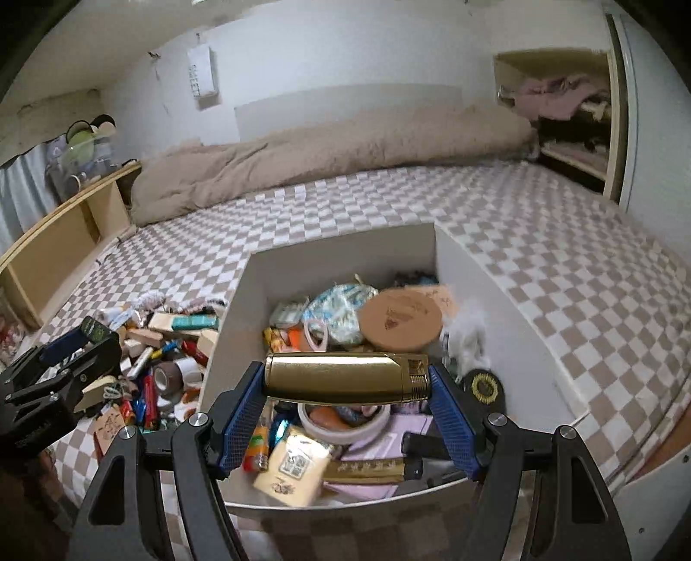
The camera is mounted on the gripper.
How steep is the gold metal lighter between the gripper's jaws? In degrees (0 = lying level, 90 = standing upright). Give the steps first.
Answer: Ends: left x=263, y=375; right x=430, y=379
Axis, right to left (right, down, forward): x=-1.00, y=-0.02, z=0.03
Up: x=-0.15, y=-0.79, z=-0.60
Result: 9°
